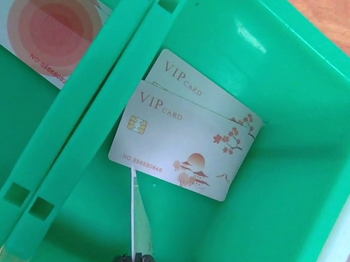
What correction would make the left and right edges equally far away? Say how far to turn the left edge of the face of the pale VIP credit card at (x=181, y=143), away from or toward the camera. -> Turn it away from the camera by 21°
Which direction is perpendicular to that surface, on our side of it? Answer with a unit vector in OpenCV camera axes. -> (0.35, -0.04, -0.94)
